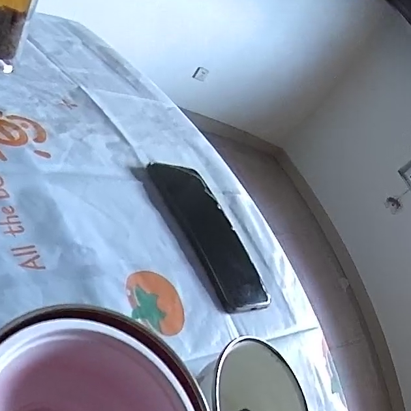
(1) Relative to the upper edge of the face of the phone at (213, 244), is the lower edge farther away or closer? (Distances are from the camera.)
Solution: closer
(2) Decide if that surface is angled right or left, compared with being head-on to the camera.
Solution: right
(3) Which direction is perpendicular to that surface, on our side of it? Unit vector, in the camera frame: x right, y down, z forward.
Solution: x=0.62, y=-0.62, z=-0.48
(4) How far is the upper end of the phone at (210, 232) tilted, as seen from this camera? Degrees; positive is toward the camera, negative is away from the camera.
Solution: -24
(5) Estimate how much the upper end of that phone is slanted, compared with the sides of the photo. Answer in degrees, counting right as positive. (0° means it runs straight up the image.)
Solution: -29
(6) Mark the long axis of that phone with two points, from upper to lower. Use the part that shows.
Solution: (162, 155) and (248, 314)
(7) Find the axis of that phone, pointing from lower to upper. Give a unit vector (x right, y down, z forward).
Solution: x=-0.44, y=-0.78, z=0.44
